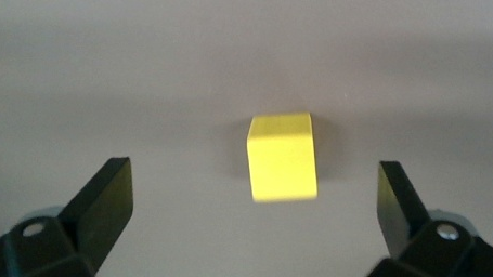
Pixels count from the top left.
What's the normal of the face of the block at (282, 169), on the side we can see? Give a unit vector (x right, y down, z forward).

[-0.26, 0.30, -0.92]

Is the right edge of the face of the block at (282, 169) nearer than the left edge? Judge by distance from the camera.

Yes

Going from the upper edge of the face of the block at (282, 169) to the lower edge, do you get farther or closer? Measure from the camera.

Farther

